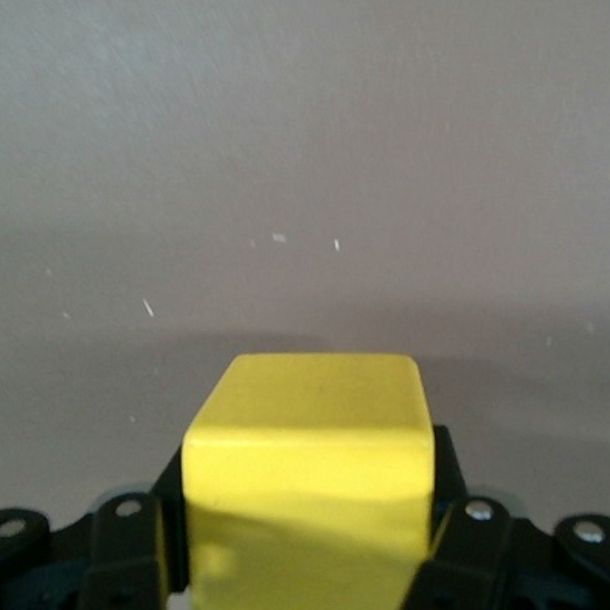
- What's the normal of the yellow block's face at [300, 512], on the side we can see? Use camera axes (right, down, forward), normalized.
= [-0.09, 0.26, -0.96]
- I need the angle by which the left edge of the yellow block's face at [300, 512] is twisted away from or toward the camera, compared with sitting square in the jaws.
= 0°
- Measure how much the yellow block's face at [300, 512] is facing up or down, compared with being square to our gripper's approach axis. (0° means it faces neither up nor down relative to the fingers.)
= down by 2°
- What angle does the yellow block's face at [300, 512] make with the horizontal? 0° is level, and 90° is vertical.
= 4°
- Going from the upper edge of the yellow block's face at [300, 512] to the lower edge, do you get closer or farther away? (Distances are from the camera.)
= farther away
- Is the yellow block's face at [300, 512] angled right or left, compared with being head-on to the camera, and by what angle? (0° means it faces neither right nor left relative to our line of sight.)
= left by 6°
